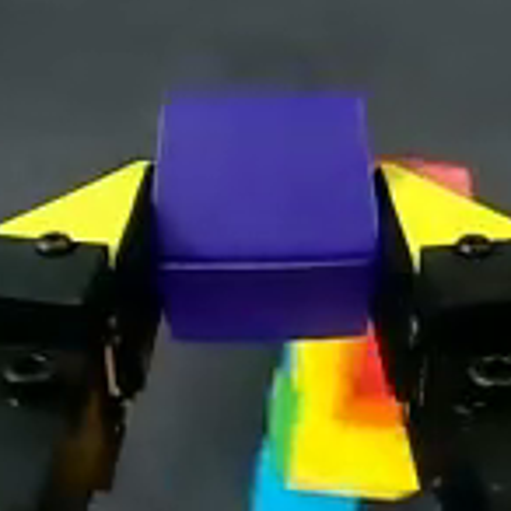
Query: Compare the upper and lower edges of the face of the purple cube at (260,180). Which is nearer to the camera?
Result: the lower edge
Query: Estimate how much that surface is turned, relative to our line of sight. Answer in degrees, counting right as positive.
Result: -1
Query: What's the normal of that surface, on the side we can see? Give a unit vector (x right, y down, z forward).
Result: x=-0.02, y=-0.46, z=-0.89
